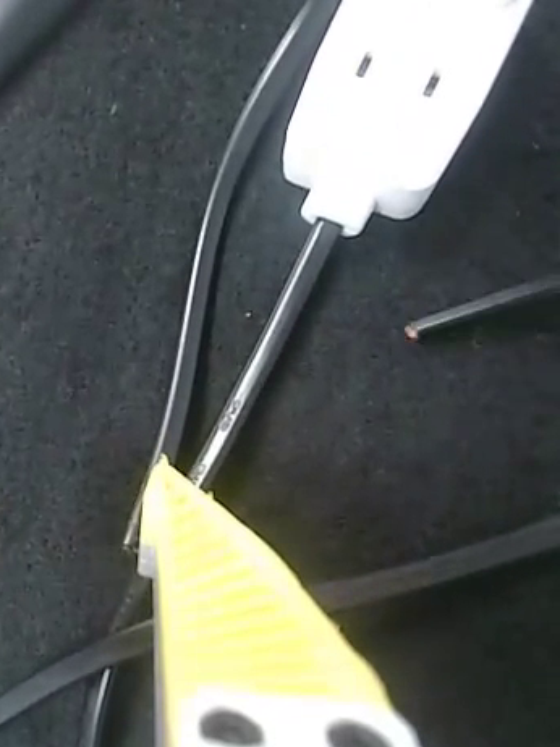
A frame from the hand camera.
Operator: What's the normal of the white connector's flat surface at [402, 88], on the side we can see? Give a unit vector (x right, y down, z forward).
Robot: [0.03, -0.01, -1.00]
